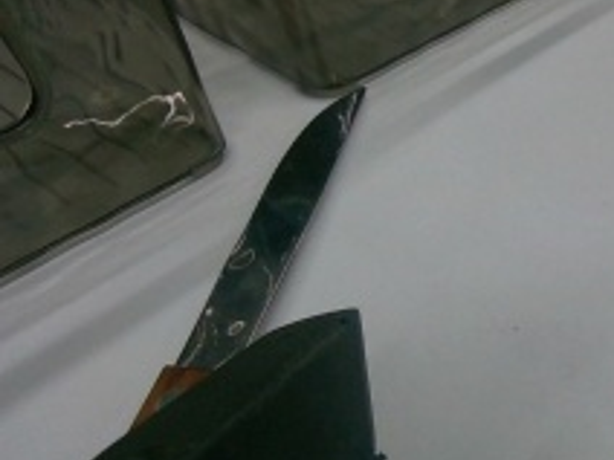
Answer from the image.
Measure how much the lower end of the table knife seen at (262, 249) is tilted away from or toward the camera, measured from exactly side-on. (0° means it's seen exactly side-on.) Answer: 41° toward
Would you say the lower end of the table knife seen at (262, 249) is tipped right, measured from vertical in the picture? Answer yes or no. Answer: no
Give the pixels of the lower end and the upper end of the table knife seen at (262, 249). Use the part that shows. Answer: (161, 432) and (354, 84)
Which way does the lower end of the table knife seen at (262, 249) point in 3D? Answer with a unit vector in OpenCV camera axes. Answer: [-0.32, 0.69, -0.65]
